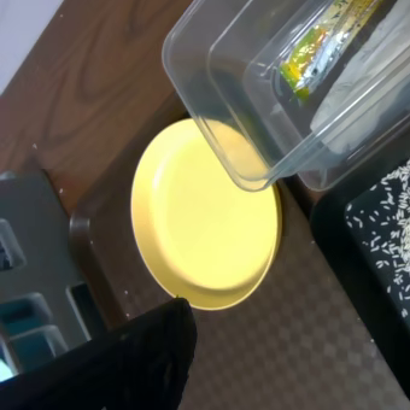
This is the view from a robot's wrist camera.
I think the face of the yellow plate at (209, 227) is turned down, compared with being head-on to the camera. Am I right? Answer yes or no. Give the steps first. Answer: Normal (right, down, forward): x=-0.71, y=0.10, z=-0.70
Result: Yes.
